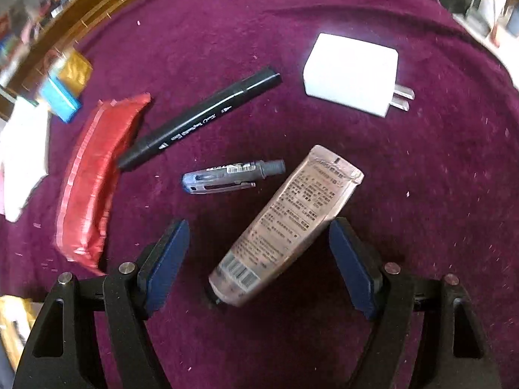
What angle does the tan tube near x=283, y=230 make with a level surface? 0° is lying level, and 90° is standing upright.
0°.
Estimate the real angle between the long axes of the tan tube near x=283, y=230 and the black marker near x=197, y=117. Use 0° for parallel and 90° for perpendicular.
22°.
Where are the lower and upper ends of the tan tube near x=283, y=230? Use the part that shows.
x=217, y=298 and x=344, y=156
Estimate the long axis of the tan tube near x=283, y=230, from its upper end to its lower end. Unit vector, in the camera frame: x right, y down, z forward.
[-0.66, 0.75, -0.01]
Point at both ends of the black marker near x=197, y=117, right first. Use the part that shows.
x=279, y=73 and x=118, y=168
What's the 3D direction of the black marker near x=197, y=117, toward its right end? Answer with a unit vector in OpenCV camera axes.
[0.88, -0.46, -0.11]
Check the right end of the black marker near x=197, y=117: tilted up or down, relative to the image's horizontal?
Up.
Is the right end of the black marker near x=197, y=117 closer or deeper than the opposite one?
Closer.
